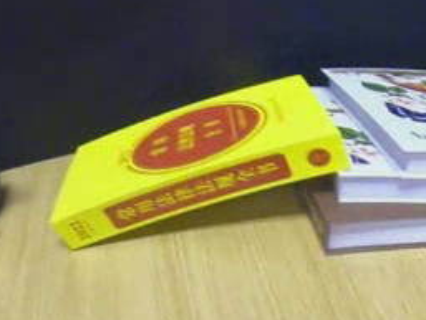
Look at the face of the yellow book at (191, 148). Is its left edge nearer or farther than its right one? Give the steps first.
Normal (right, down, forward): (-0.36, -0.81, -0.45)
Result: Farther
